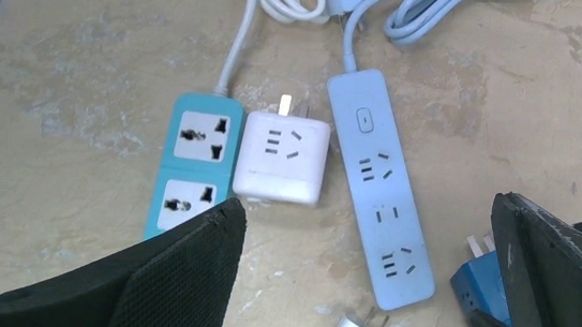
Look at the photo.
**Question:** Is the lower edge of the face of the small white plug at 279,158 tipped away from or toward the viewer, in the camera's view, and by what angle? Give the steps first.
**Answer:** Normal (right, down, forward): (-0.06, -0.15, -0.99)
Result: 9° toward

